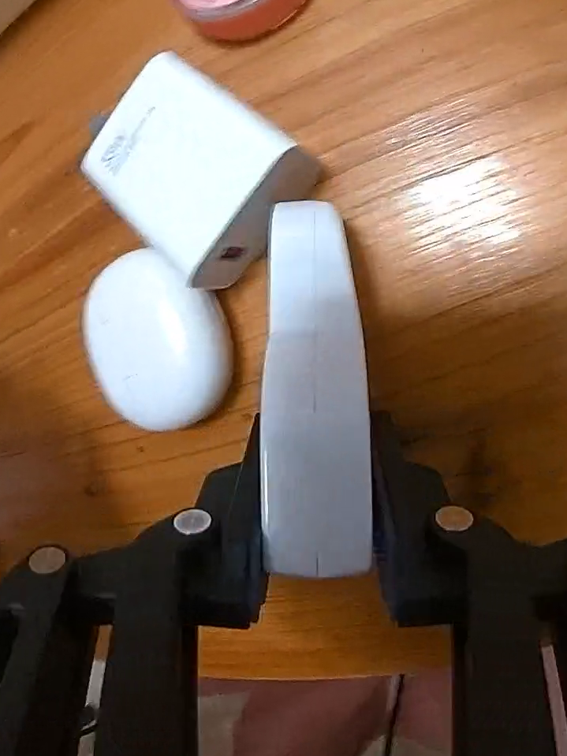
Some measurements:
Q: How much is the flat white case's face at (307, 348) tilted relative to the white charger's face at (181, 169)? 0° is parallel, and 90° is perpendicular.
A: 35°
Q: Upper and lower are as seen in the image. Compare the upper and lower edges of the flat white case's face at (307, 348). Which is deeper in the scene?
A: Upper
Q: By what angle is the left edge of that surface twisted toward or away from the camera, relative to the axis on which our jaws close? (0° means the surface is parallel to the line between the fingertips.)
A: Away by 1°
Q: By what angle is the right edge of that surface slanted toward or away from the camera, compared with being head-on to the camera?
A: Toward by 3°
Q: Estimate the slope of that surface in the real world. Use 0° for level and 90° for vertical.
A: 36°
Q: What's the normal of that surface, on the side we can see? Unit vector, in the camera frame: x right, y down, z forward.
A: [-0.09, -0.36, -0.93]
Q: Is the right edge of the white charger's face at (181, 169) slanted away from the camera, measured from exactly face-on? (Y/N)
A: N
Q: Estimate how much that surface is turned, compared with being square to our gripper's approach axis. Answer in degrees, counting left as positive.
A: 18
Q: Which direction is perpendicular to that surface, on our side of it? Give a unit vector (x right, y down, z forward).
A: [-0.38, 0.17, -0.91]
